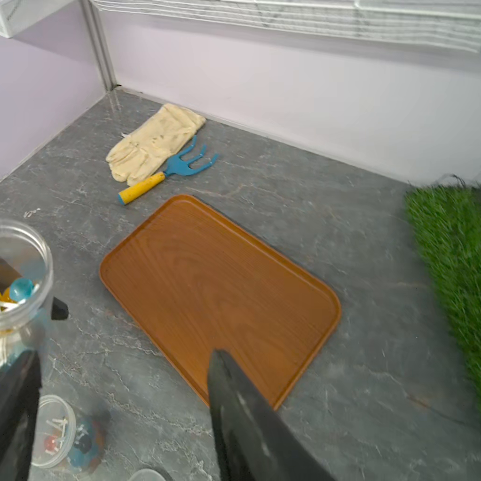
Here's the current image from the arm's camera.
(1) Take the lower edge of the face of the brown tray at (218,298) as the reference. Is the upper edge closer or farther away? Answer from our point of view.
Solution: Farther away.
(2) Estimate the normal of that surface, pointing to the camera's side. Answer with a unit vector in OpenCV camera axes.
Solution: x=0.04, y=-0.56, z=-0.83
